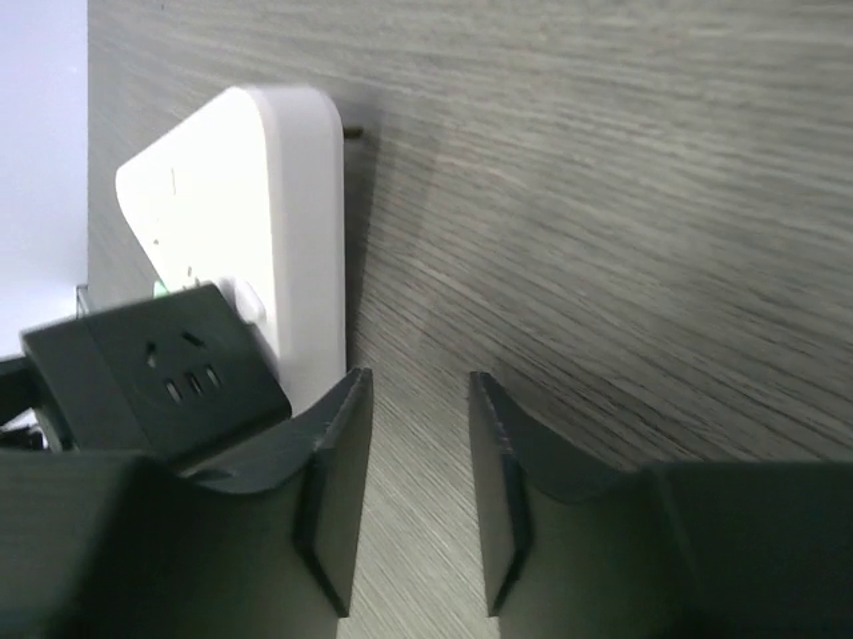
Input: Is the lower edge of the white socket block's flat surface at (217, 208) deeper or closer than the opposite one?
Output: deeper
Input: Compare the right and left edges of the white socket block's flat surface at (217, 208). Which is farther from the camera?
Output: left
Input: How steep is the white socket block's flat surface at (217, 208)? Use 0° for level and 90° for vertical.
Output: 12°
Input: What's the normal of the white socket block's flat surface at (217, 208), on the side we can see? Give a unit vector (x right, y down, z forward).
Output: (-0.70, 0.27, -0.66)
